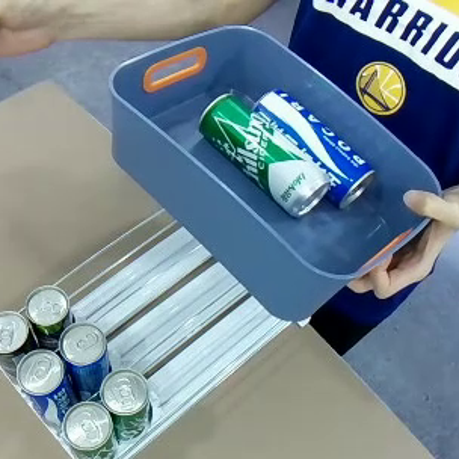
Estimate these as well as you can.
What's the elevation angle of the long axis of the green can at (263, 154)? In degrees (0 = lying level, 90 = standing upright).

5°

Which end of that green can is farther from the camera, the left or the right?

Left

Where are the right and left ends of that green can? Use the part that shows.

(316, 204) and (208, 106)

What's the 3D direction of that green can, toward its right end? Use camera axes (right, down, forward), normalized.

(0.69, 0.68, -0.26)

